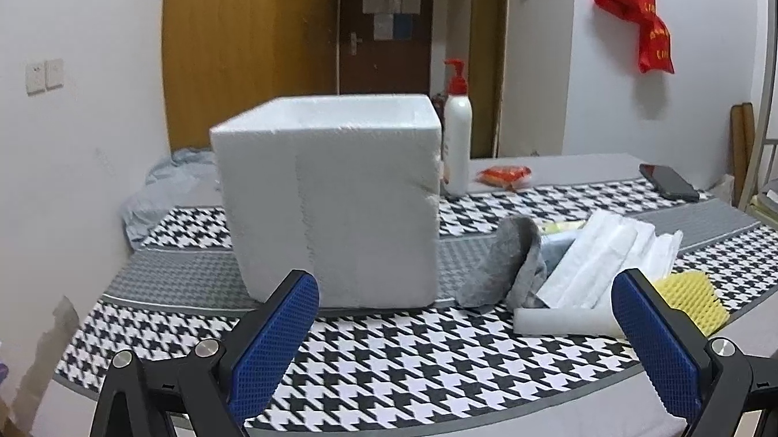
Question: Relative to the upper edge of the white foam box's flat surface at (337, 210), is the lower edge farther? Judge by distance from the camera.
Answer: Yes

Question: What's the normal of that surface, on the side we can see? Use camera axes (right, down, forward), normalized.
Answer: [-0.01, 0.45, -0.89]

